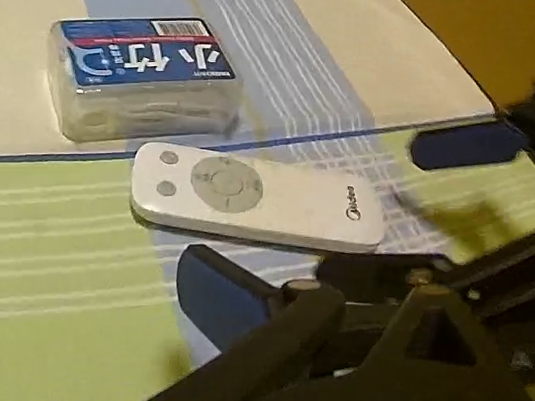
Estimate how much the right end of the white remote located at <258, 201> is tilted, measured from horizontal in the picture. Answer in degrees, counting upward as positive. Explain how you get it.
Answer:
Ends: right <385, 226>; left <131, 175>
Result: -11
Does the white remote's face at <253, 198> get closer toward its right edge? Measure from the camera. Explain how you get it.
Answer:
Normal (right, down, forward): x=0.31, y=-0.59, z=-0.74
Result: No.
